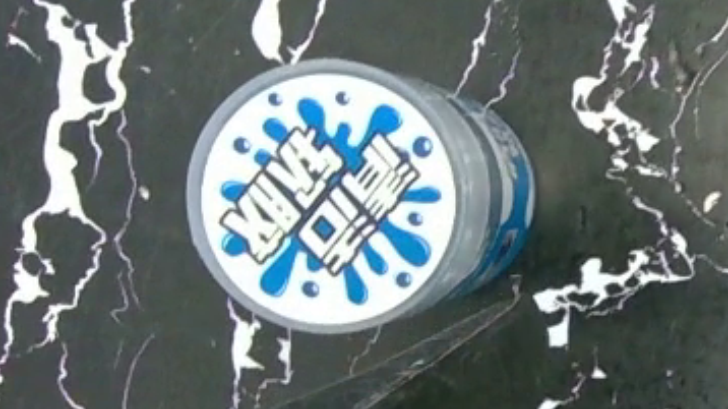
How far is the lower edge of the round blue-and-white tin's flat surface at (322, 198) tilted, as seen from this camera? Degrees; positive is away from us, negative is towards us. 0
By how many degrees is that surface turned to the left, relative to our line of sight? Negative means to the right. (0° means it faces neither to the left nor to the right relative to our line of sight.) 25
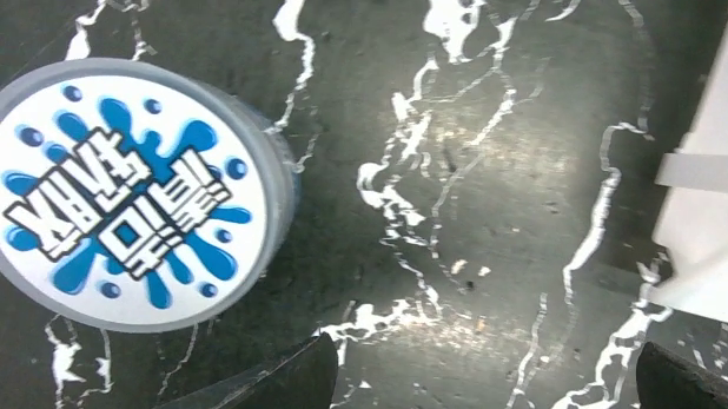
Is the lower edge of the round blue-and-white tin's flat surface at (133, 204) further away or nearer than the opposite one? Further away.
